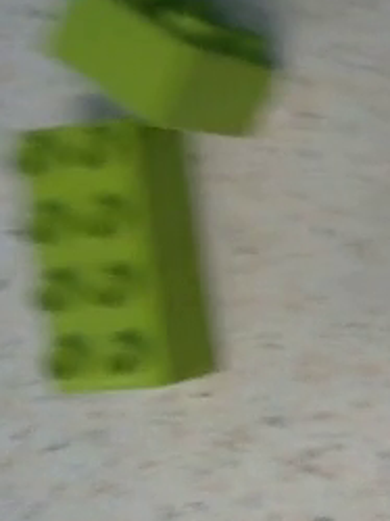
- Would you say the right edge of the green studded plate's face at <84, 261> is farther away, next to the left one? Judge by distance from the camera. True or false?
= false
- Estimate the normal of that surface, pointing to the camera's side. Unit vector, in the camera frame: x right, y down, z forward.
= (-0.63, 0.05, -0.78)
